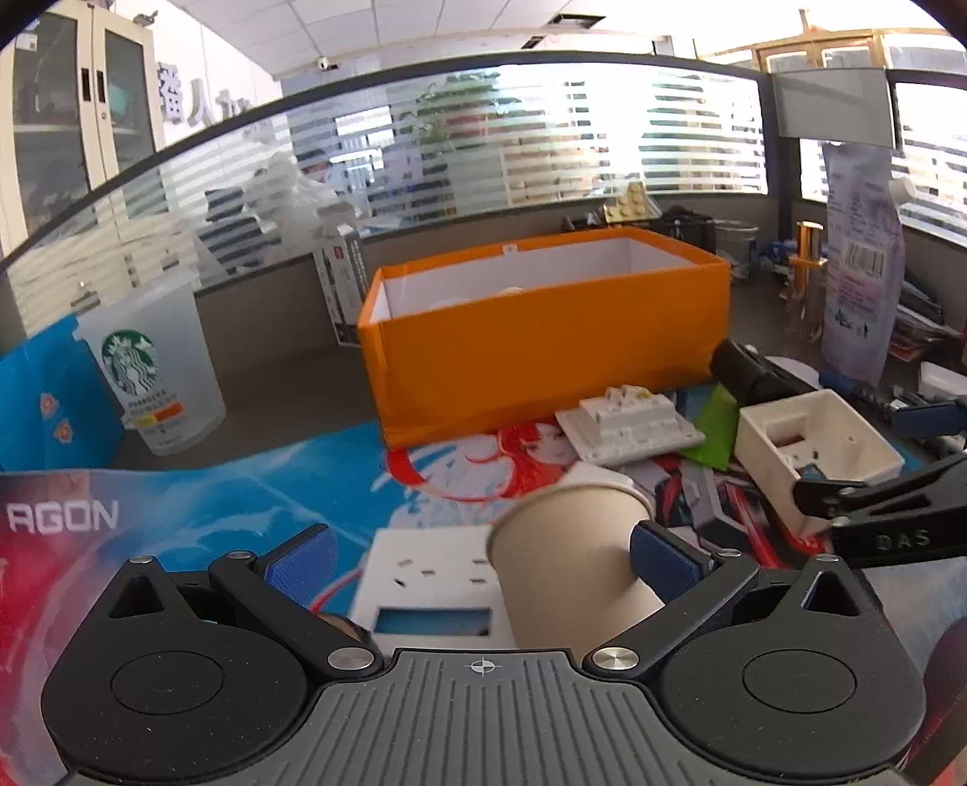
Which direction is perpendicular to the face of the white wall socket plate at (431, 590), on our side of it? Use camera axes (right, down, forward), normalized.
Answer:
[-0.16, -0.86, -0.49]
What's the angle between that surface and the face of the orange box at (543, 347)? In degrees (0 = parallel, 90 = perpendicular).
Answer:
87 deg
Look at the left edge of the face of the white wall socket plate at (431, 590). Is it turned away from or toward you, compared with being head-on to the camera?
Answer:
Away
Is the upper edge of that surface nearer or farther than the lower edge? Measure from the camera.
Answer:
Farther
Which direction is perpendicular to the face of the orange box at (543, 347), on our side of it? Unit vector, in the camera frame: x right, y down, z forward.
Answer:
[0.12, 0.43, -0.90]
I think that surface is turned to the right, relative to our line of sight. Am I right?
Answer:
Yes
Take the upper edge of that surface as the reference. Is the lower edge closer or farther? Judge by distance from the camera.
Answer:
Farther
